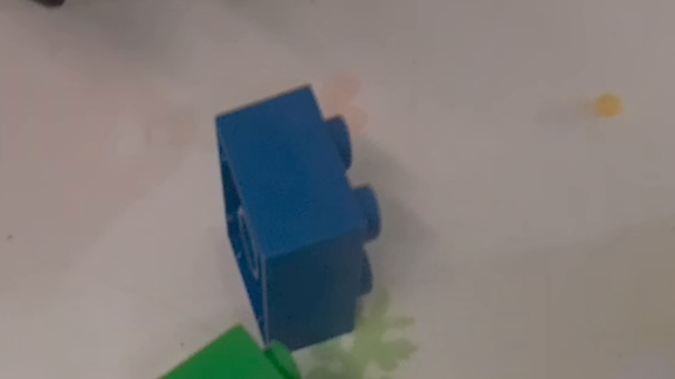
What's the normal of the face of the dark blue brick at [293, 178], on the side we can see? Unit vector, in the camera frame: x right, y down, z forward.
(-0.01, -0.67, -0.74)

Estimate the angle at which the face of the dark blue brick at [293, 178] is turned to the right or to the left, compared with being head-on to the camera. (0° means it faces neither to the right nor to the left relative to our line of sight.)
4 degrees to the left

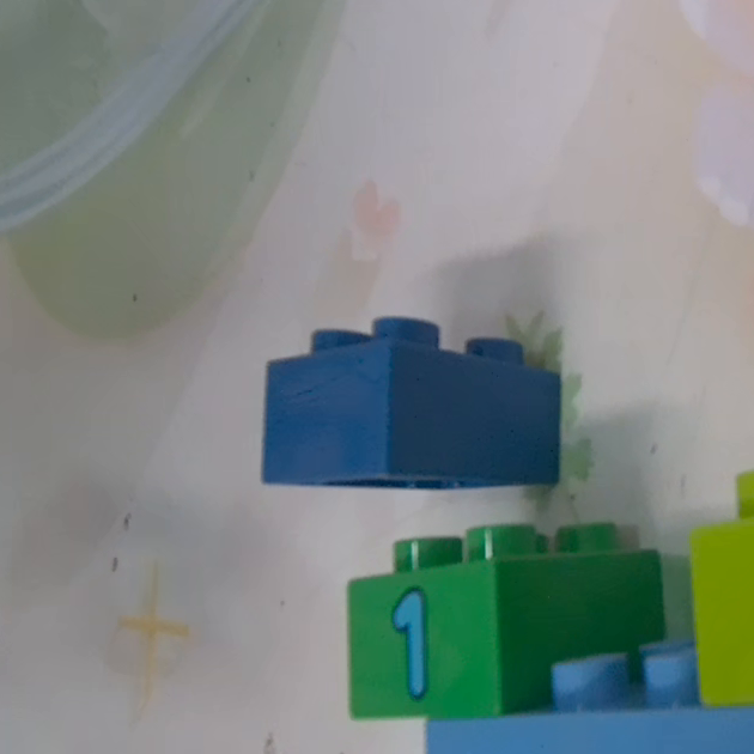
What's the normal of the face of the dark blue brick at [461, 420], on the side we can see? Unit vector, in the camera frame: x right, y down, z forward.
(0.41, -0.11, -0.90)

